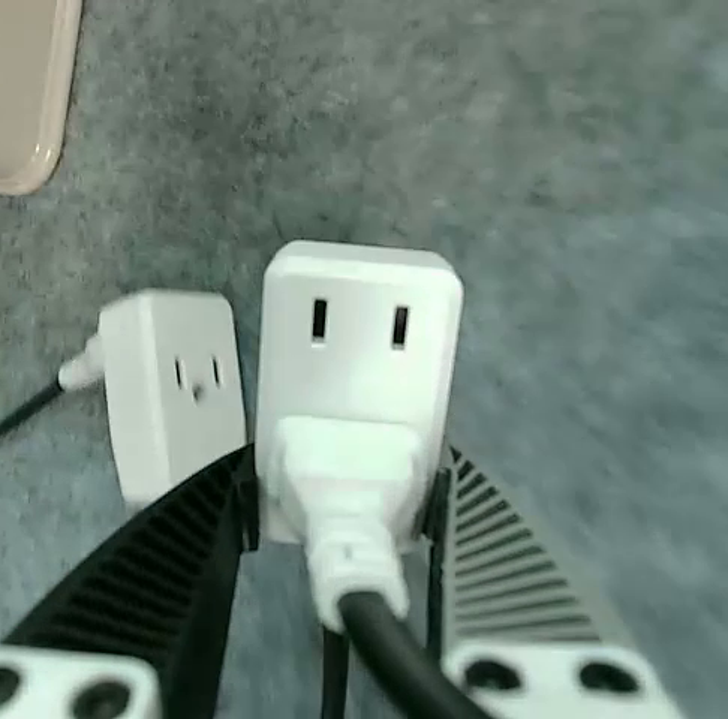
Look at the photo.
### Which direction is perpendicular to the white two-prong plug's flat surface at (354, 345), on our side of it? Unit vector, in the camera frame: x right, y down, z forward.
x=-0.06, y=0.33, z=-0.94

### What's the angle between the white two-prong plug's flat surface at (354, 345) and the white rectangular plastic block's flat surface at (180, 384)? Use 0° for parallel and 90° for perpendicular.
64 degrees.

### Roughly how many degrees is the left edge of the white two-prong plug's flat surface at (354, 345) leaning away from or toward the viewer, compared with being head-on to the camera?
Away by 5 degrees.

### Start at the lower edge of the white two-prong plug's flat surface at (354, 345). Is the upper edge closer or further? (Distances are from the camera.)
Closer.

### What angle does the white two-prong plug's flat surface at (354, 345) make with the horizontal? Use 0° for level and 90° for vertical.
31 degrees.

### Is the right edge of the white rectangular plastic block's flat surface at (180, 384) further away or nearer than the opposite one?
Further away.

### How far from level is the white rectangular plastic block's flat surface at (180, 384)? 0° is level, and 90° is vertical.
82 degrees.

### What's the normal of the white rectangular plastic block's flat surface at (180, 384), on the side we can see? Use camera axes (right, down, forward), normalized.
x=0.83, y=-0.09, z=-0.55

